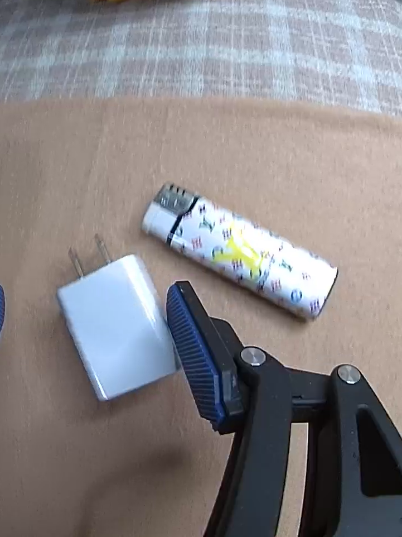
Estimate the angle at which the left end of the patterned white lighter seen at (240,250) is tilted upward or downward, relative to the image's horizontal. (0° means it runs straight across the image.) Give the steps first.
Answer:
Ends: left (150,203); right (328,298)
Result: 28° upward.
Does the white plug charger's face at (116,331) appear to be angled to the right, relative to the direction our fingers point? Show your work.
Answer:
Normal (right, down, forward): [0.03, -0.11, -0.99]
Fingers: [-0.31, -0.44, 0.84]
Result: Nope.
